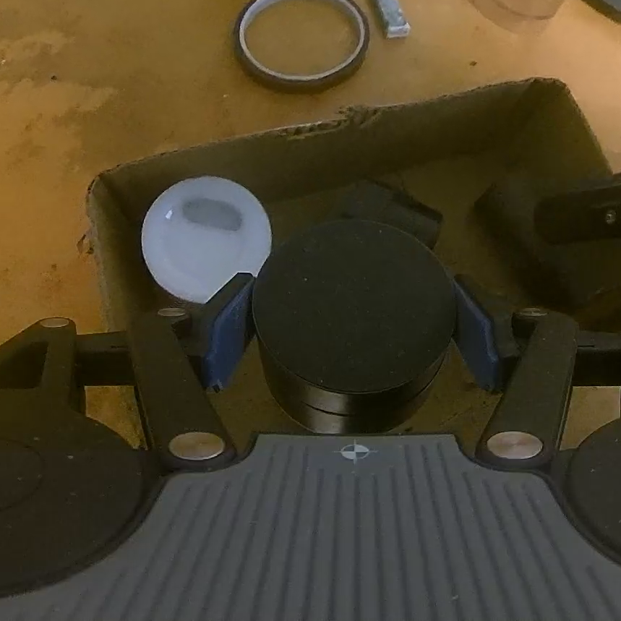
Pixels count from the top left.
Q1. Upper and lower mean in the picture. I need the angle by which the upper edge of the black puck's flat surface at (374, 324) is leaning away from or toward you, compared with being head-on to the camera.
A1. away from me by 27 deg

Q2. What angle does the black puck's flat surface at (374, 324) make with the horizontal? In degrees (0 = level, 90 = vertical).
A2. 18 deg

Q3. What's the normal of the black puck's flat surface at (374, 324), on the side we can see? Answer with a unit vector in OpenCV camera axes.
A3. x=0.00, y=-0.48, z=-0.88

